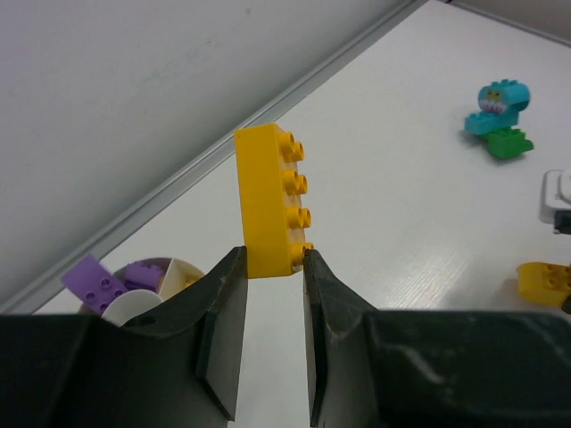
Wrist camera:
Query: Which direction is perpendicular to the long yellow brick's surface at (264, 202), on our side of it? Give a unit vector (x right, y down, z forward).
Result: [-0.19, -0.04, -0.98]
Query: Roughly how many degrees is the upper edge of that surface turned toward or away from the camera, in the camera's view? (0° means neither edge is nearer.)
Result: Away from the camera by 4°
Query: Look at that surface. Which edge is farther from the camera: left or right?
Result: The left edge
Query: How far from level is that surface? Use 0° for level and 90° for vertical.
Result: 29°
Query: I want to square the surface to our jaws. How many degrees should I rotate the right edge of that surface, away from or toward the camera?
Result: Turn it away from the camera by 10°
